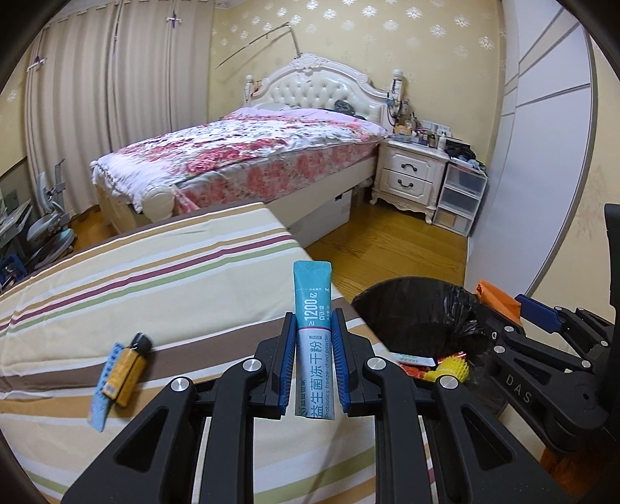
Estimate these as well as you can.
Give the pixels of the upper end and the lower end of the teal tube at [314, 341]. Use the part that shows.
[313, 260] and [315, 420]
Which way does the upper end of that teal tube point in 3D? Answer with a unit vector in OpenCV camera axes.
(0.00, -0.73, 0.68)
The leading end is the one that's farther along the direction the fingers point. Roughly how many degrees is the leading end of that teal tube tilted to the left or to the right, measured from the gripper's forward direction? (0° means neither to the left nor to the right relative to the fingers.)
0°
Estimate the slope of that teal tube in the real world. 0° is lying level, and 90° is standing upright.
11°
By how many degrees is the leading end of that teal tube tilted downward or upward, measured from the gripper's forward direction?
34° upward
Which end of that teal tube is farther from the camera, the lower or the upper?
the upper end
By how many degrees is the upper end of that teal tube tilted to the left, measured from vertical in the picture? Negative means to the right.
1
